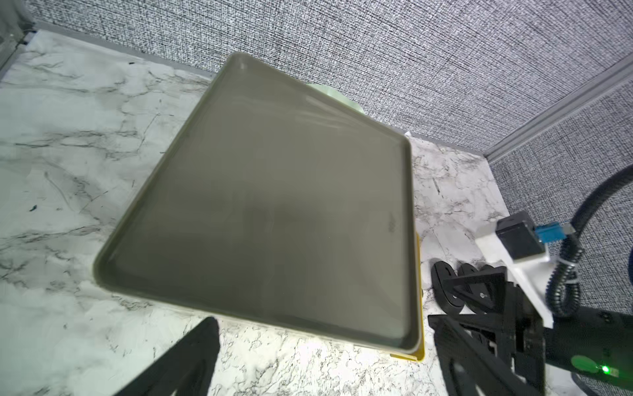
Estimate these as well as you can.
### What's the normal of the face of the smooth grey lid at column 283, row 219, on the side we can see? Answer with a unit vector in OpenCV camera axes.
x=0.34, y=-0.40, z=-0.85

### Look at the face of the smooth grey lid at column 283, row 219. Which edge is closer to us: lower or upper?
Lower

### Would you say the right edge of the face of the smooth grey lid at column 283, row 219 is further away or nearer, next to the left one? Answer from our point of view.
Further away

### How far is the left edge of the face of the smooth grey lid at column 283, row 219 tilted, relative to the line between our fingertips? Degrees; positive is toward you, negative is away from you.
21

